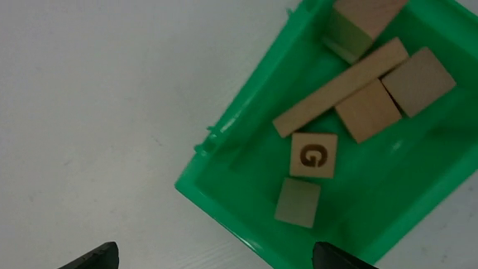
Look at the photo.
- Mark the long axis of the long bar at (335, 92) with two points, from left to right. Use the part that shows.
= (276, 129) and (404, 47)
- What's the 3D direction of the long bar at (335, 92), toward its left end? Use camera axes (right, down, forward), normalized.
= [-0.82, 0.54, 0.19]
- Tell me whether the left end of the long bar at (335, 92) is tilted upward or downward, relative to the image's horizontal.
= down
